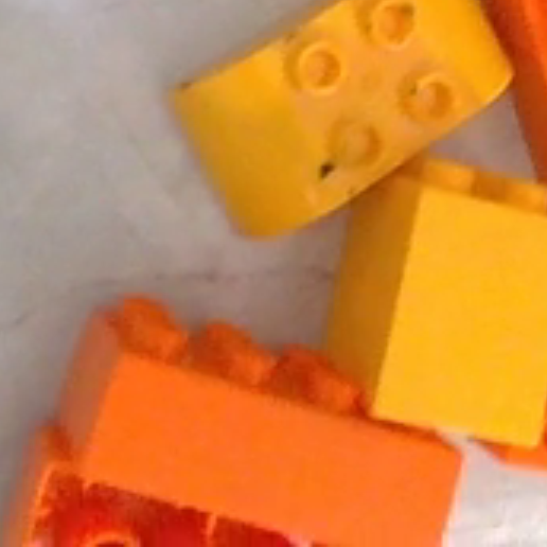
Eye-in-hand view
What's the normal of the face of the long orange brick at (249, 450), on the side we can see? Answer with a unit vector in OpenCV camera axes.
x=0.27, y=0.21, z=-0.94
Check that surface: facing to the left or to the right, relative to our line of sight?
to the right
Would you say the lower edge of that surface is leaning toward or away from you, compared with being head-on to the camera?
away from me
